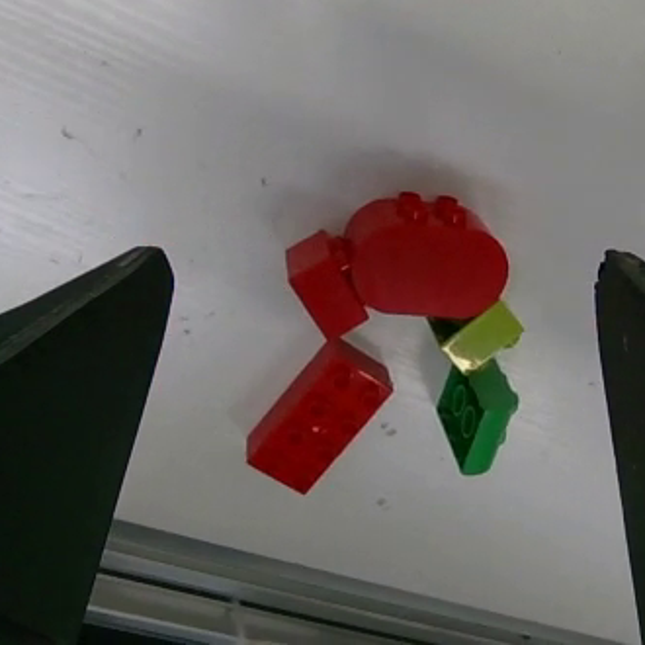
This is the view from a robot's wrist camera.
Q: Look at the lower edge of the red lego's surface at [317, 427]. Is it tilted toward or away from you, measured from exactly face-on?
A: away from me
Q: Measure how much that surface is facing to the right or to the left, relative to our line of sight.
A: to the right by 5 degrees
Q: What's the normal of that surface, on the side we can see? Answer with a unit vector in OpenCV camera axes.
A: x=0.07, y=0.44, z=-0.89
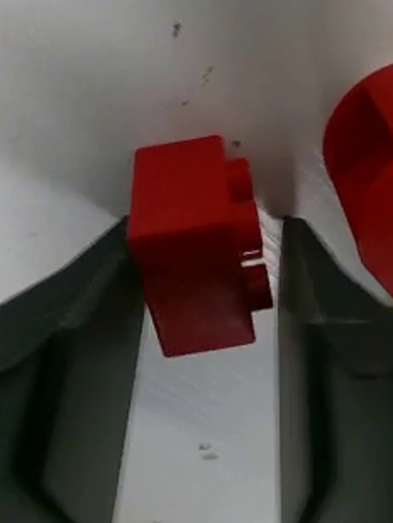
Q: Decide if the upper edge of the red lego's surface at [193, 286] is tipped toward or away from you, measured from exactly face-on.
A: toward me
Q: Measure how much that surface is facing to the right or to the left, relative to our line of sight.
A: to the right by 1 degree
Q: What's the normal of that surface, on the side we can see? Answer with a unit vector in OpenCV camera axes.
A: x=0.01, y=0.71, z=-0.70
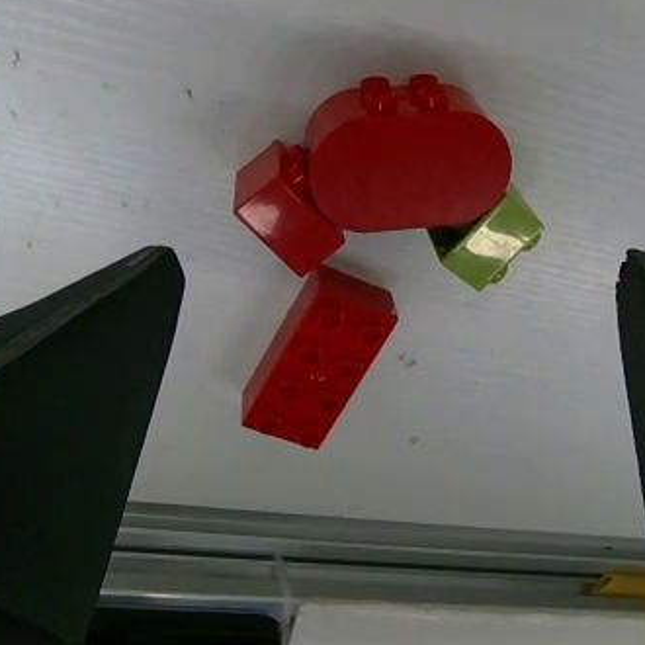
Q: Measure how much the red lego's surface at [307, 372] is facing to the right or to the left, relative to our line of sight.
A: to the right by 4 degrees
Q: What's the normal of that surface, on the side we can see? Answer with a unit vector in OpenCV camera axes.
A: x=0.07, y=0.54, z=-0.84
